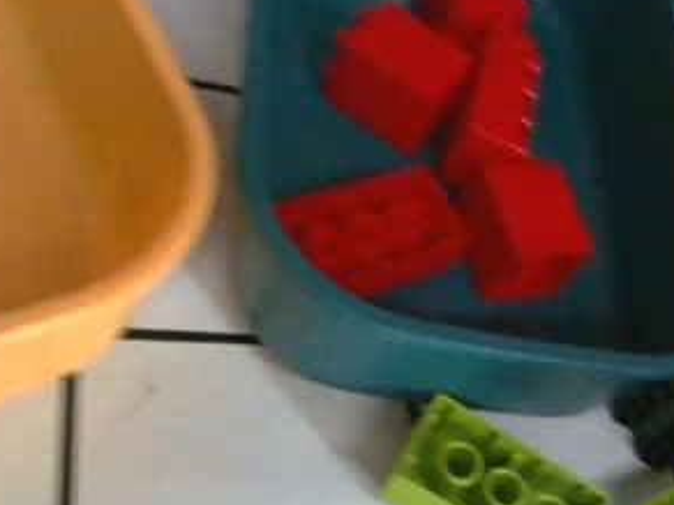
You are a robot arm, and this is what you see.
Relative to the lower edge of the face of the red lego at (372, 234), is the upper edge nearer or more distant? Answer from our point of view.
more distant
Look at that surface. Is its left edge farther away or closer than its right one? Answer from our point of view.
closer
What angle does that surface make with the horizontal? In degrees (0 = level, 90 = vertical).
3 degrees
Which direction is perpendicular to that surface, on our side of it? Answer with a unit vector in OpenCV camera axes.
(0.33, -0.49, -0.81)
